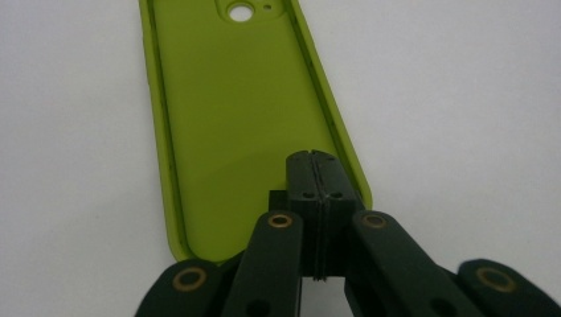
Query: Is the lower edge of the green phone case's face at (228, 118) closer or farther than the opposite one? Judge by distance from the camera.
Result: Closer
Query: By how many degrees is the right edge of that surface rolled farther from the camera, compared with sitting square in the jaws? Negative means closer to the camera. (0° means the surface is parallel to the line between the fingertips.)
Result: 2
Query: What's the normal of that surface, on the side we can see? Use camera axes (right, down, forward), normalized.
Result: (0.03, -0.34, -0.94)
